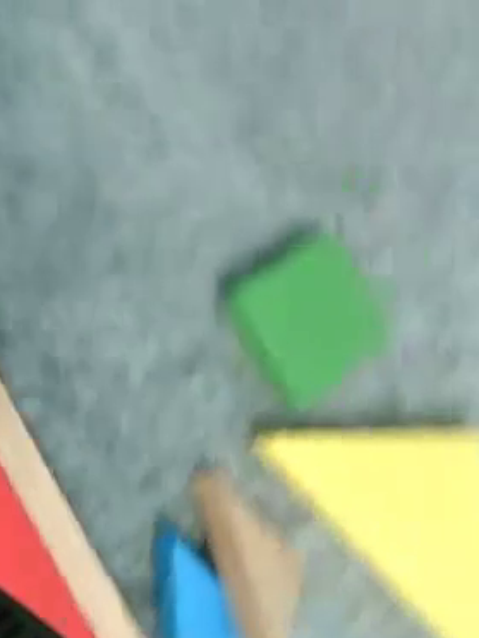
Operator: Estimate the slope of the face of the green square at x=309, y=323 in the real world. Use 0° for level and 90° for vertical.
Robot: 1°
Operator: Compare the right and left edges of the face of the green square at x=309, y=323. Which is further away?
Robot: right
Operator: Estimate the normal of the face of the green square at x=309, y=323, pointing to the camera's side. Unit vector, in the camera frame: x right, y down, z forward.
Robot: x=0.56, y=-0.19, z=-0.81
